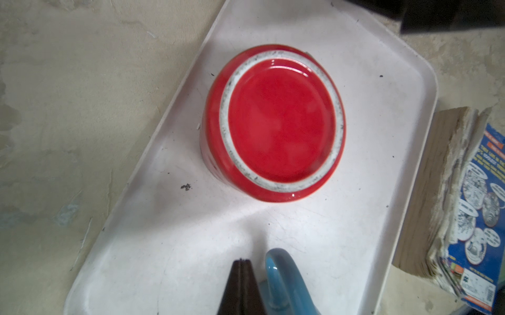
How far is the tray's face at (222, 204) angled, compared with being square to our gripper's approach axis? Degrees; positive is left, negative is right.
-14
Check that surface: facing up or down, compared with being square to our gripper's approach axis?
up
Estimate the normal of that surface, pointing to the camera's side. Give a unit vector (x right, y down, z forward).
x=0.27, y=-0.03, z=-0.96
